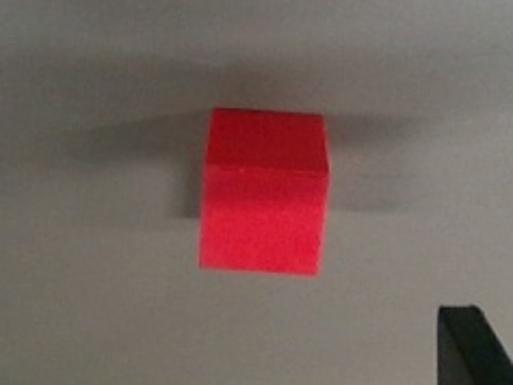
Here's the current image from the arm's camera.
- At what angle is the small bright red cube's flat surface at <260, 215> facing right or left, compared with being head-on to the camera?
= 0 deg
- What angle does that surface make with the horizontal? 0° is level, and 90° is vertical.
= 3 deg
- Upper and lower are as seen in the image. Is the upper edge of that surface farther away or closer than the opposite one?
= closer
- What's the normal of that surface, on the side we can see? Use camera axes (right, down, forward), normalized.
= x=-0.01, y=0.49, z=-0.87
